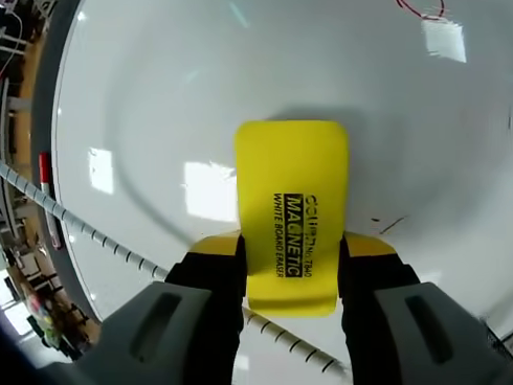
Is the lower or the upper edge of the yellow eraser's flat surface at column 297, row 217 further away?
The lower edge.
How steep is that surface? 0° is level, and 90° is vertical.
4 deg.
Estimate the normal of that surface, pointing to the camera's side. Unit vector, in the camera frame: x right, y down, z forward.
(-0.16, 0.23, -0.96)
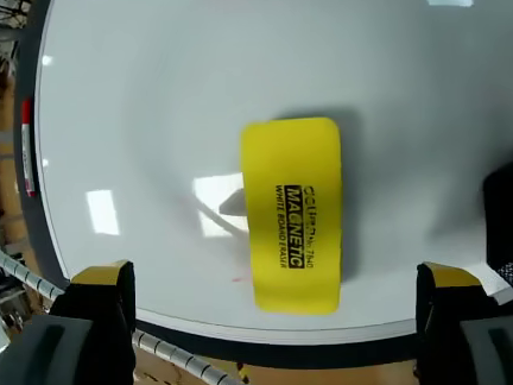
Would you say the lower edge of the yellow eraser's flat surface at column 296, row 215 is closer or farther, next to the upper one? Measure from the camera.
Farther.
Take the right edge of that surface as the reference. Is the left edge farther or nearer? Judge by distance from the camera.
Farther.
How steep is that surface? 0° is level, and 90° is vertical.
2 deg.
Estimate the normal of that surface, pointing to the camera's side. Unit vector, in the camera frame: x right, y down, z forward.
(-0.31, 0.21, -0.93)
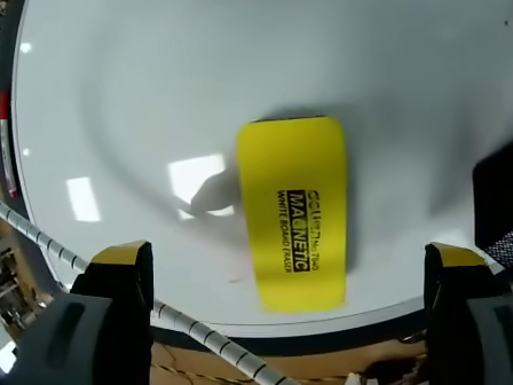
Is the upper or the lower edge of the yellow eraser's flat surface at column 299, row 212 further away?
The lower edge.
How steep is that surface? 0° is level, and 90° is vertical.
1 deg.
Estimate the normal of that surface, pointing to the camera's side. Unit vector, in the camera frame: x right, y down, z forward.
(-0.18, 0.30, -0.94)
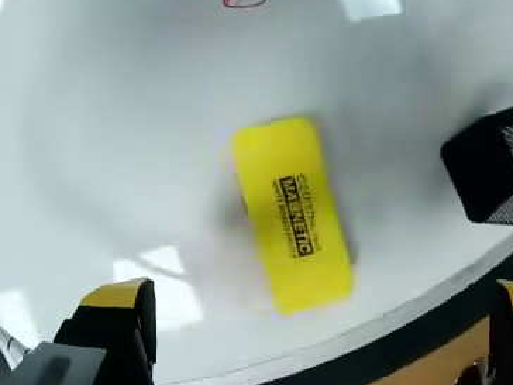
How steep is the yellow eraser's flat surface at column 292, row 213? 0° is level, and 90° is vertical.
1 deg.
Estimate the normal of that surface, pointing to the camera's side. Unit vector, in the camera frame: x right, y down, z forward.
(-0.01, -0.02, -1.00)
